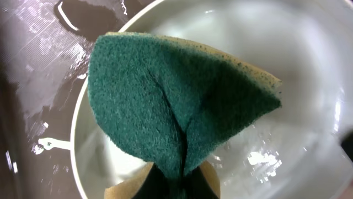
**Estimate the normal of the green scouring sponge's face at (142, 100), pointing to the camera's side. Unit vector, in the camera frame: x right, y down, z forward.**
(-0.17, 0.13, -0.98)

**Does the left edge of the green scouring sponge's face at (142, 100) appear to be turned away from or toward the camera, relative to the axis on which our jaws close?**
away

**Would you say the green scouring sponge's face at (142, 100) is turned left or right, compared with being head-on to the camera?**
left

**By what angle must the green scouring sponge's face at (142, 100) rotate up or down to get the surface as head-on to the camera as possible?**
turn it up by 8 degrees

